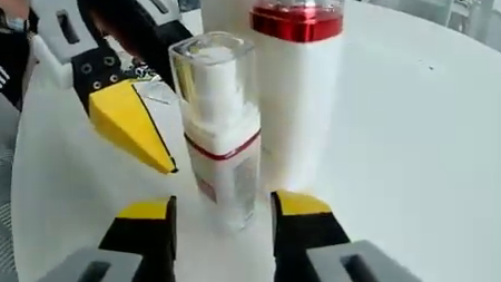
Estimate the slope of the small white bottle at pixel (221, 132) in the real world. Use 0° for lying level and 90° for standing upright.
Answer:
84°
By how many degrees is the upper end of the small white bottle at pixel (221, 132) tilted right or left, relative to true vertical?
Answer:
0°
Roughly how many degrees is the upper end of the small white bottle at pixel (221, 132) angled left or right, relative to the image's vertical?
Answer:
left by 7°
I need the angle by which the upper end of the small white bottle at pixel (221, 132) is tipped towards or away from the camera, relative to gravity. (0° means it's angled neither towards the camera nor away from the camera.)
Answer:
away by 6°
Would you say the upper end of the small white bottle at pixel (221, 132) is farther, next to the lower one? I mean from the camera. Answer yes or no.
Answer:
no
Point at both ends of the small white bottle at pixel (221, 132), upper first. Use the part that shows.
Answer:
(210, 32) and (233, 231)
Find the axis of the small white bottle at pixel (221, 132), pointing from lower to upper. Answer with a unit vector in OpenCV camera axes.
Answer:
(-0.03, -0.80, -0.60)
